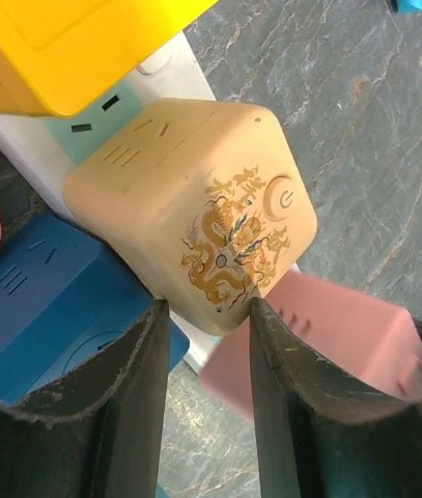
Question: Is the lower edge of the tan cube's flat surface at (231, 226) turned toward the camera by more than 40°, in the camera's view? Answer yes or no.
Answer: No

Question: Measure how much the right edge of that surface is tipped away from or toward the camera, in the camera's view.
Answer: Away by 40°

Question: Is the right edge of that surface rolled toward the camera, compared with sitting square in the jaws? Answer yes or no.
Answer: No

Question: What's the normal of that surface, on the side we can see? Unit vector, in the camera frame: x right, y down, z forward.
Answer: (0.59, 0.26, -0.76)

